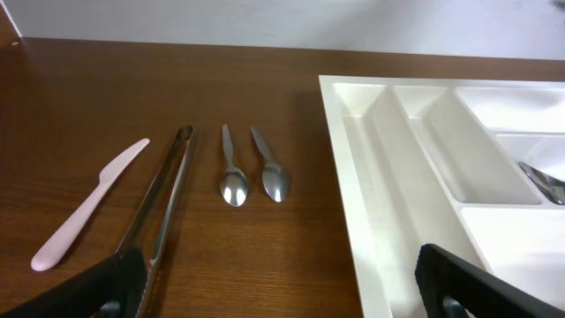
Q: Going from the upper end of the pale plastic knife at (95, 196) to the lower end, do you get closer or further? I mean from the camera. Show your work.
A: Ends: lower (37, 271); upper (142, 135)
Axis, upper to lower (right, down, forward): x=-0.11, y=0.66, z=-0.74
Result: Closer.
